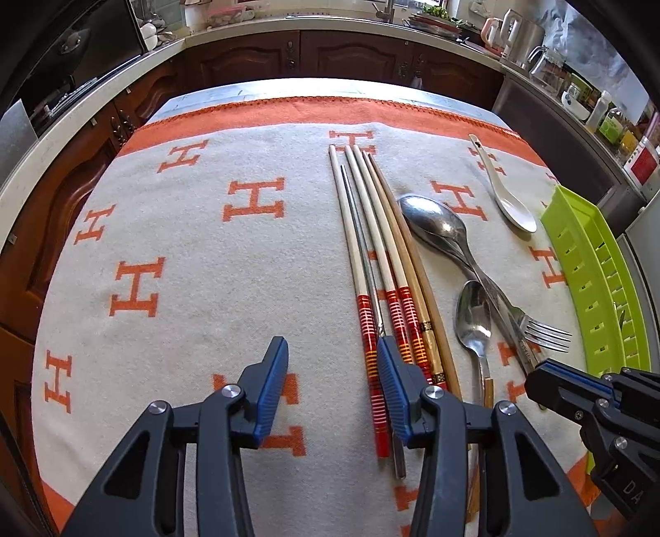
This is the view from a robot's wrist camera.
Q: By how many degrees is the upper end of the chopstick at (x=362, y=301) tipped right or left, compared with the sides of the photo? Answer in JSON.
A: {"direction": "left", "degrees": 9}
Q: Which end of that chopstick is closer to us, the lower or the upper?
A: the lower end
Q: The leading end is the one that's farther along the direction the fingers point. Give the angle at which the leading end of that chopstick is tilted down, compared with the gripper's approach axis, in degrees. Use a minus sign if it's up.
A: -47
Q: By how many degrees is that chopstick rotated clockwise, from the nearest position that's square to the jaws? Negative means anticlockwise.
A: -8
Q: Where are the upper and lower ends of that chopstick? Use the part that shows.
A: (x=332, y=144) and (x=384, y=457)
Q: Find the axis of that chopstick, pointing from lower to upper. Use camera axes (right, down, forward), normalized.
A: [-0.10, -0.85, 0.51]
